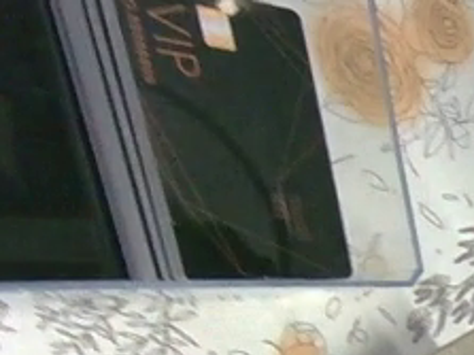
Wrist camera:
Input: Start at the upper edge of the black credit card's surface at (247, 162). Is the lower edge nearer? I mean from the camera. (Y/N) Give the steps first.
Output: Normal (right, down, forward): [0.48, -0.15, -0.86]
Result: Y
